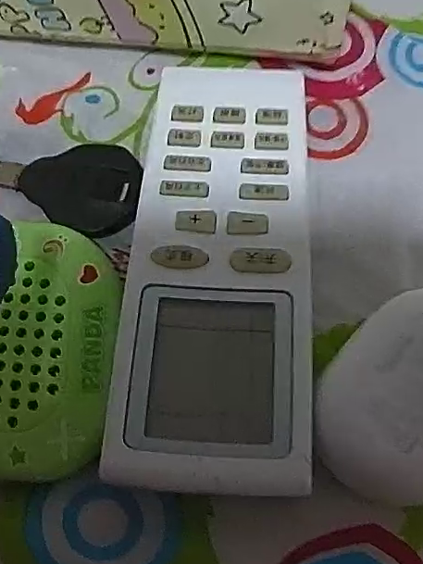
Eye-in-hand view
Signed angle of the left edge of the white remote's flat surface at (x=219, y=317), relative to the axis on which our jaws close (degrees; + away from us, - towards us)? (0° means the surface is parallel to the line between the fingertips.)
1
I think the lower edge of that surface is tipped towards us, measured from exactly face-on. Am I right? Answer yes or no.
Yes.
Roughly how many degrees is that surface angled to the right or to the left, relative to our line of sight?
Left by 2°.
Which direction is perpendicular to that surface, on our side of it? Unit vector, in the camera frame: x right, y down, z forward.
x=-0.04, y=-0.38, z=-0.93
